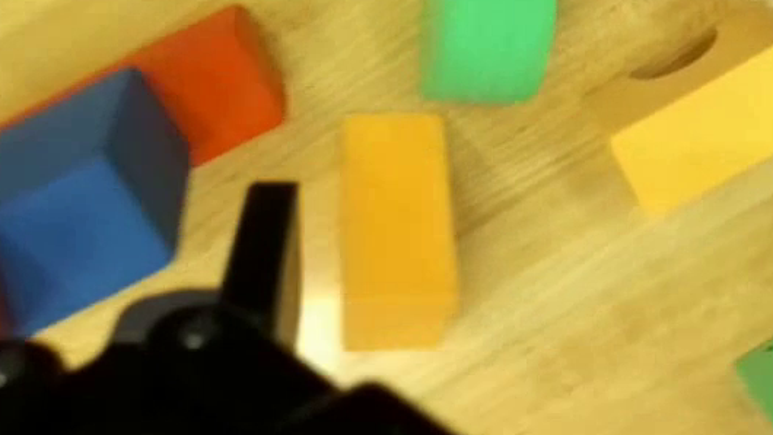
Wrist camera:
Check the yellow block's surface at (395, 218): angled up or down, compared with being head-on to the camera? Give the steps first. Normal (right, down, forward): (0.02, -0.33, -0.94)
Result: Up.
